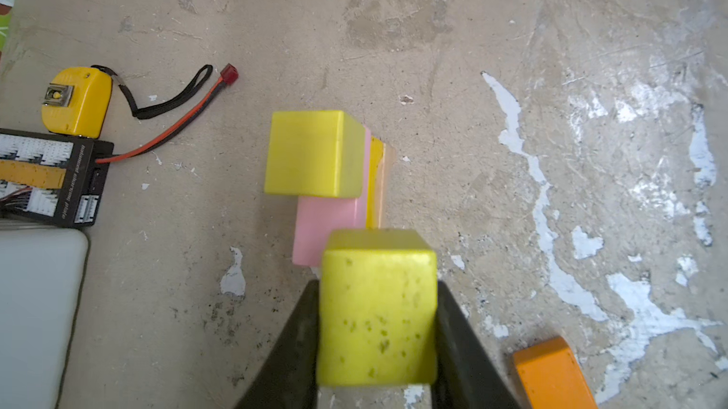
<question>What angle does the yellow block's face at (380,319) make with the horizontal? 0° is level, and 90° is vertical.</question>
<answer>17 deg</answer>
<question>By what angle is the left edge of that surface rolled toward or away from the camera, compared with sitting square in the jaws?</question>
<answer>0 deg</answer>
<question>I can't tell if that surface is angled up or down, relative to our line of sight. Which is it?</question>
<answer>down</answer>
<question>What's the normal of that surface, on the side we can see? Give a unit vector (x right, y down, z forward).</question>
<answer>(-0.02, 0.11, -0.99)</answer>
